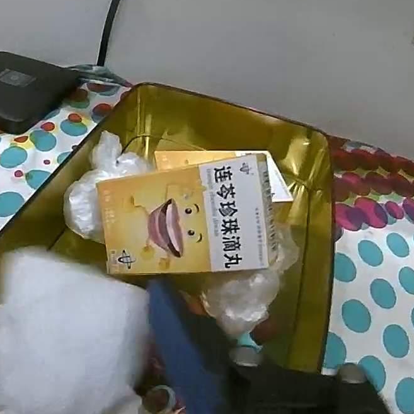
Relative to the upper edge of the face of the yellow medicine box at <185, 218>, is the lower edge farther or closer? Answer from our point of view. Farther.
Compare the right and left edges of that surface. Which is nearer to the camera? The right edge.
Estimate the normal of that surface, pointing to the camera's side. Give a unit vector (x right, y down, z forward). [-0.29, 0.11, -0.95]
